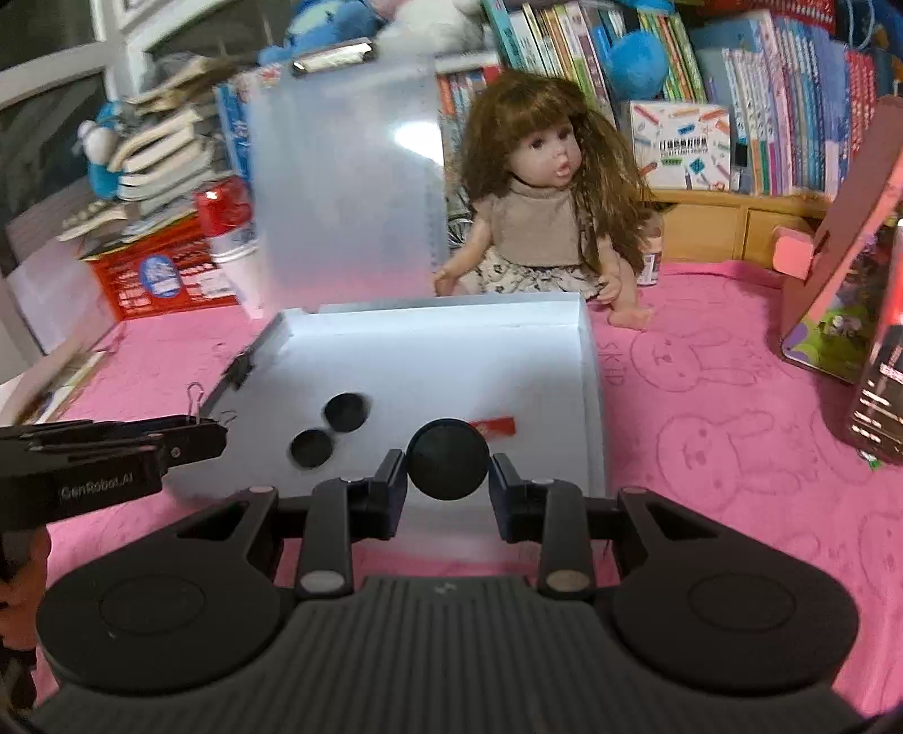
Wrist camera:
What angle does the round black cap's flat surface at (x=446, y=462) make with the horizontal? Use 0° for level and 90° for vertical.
40 deg
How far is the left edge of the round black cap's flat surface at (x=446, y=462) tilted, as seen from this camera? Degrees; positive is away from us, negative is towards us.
6
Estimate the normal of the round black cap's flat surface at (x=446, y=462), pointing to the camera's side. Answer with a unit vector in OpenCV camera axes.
x=-0.09, y=-0.18, z=-0.98
